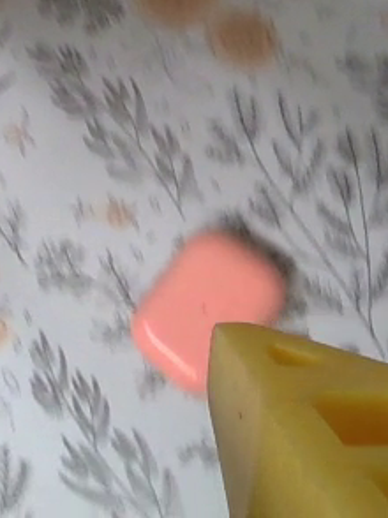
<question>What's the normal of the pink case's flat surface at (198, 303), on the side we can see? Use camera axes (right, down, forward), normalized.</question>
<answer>(-0.12, -0.12, -0.98)</answer>
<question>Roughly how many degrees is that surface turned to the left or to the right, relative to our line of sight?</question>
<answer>7° to the left</answer>
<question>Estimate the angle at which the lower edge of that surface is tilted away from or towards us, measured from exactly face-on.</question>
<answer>4° towards us</answer>
